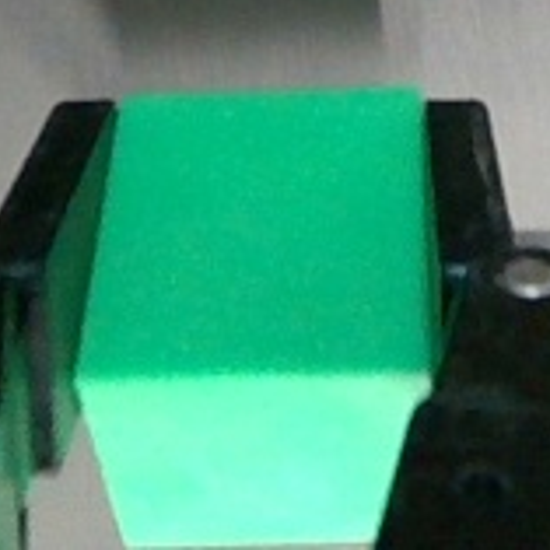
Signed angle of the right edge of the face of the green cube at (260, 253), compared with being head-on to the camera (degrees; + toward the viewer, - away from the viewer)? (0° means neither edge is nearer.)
2
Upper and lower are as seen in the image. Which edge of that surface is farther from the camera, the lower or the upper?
upper
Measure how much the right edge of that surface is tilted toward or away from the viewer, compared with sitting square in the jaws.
away by 2°
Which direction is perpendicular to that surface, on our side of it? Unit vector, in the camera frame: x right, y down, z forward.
(-0.03, -0.57, -0.82)
